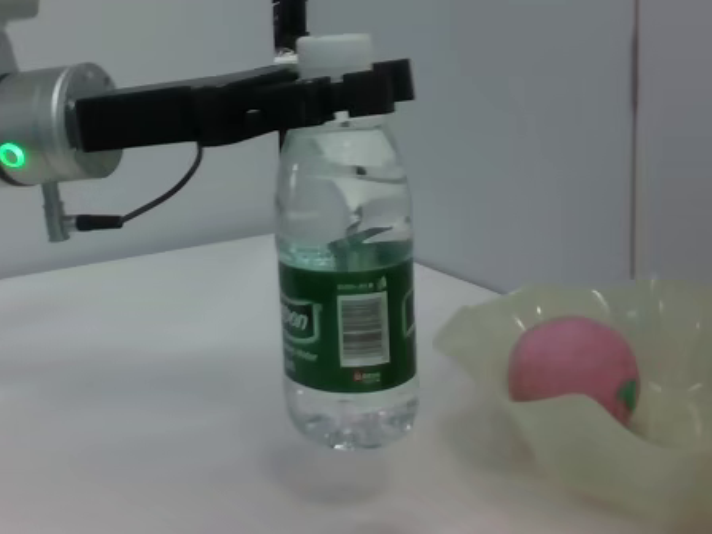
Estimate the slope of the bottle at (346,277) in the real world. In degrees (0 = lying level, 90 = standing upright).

86°.

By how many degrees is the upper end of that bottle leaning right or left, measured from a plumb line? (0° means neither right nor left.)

Left by 1°.

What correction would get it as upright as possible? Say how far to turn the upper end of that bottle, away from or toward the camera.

Turn it toward the camera by 4°.

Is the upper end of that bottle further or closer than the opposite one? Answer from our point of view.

Closer.

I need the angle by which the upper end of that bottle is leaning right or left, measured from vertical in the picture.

Left by 3°.

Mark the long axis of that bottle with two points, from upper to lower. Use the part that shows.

(337,115) and (355,448)

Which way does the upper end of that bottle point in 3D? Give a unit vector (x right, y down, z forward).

x=-0.04, y=-0.98, z=-0.21

